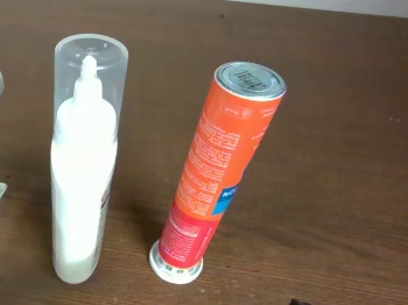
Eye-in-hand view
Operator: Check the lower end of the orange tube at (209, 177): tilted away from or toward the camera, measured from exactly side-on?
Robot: Away
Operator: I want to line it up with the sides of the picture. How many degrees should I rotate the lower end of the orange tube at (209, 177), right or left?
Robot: Turn it 22 degrees right
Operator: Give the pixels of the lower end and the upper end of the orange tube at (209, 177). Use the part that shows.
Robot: (167, 282) and (255, 64)
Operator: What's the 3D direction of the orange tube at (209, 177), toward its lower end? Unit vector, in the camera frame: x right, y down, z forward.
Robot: (-0.24, 0.73, 0.64)
